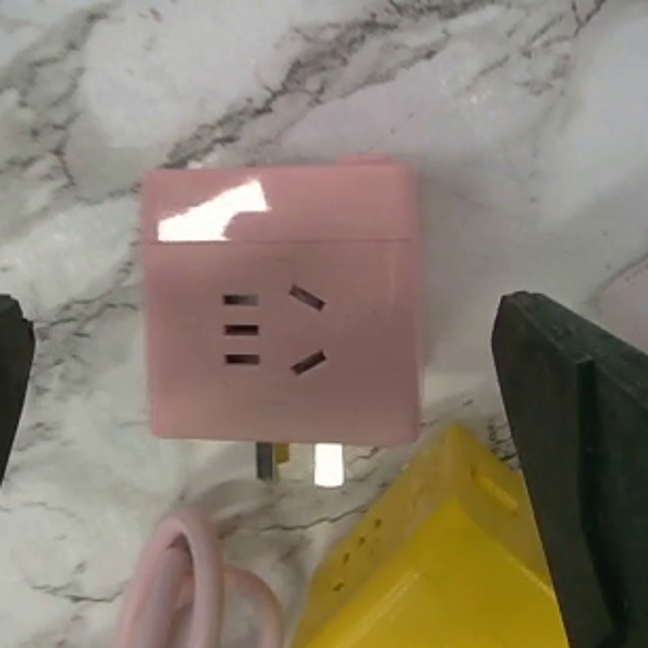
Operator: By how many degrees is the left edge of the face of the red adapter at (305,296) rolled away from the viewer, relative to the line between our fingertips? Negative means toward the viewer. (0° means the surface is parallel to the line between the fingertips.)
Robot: 11
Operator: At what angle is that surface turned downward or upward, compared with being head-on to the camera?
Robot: Down by 9°.
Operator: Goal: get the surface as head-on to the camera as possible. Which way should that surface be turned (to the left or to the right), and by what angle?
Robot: Turn it right by 10°.
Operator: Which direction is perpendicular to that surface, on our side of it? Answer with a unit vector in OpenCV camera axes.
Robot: (-0.15, 0.18, -0.97)
